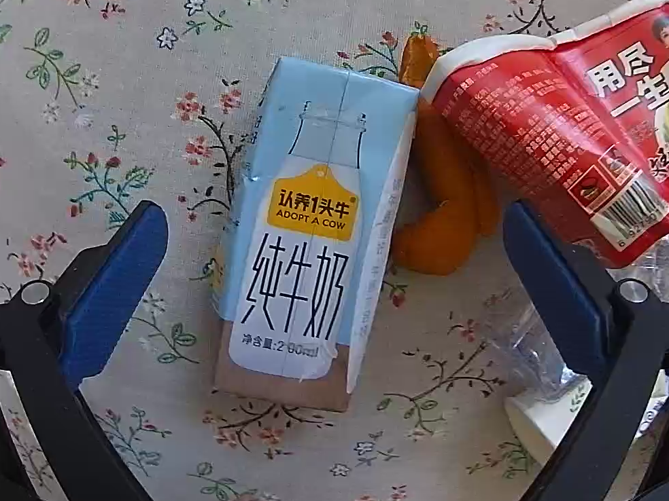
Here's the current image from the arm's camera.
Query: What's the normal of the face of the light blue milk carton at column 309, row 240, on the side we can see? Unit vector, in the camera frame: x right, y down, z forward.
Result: x=0.08, y=0.15, z=-0.99
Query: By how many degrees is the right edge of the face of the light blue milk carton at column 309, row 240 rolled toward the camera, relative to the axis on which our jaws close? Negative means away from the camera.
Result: -4
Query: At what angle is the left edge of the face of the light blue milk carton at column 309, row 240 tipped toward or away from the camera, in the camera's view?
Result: toward by 1°
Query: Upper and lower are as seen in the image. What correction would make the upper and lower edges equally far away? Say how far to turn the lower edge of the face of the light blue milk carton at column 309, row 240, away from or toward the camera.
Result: turn it toward the camera by 7°
